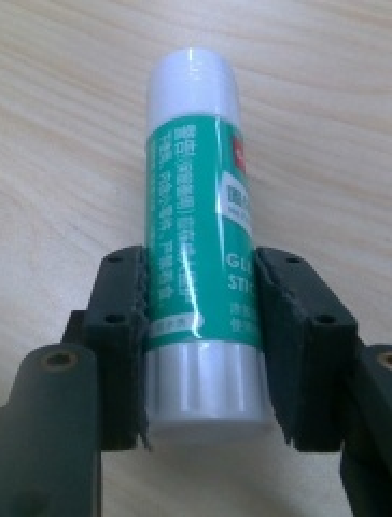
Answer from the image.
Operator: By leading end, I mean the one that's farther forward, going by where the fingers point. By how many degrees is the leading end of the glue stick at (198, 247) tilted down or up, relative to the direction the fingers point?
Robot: 45° up
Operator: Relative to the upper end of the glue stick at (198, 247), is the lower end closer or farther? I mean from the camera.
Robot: closer
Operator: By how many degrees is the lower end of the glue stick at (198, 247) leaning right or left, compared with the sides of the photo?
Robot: 1° right
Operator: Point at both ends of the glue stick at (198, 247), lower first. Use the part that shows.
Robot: (201, 442) and (194, 48)
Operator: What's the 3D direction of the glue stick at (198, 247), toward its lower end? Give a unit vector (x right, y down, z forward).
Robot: (0.01, 0.89, -0.46)
